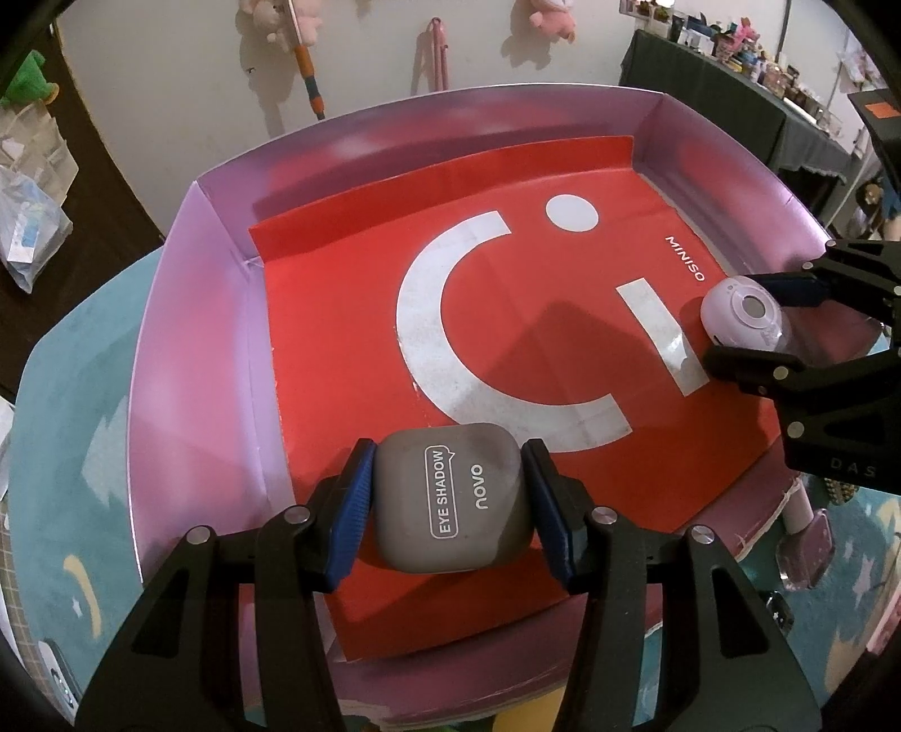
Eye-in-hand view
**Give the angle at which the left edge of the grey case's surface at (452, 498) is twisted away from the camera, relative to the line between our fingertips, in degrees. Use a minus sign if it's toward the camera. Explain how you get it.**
Normal (right, down, forward): [0.01, -0.55, -0.83]
Line between the fingertips: [1.00, 0.01, 0.02]
Result: 1

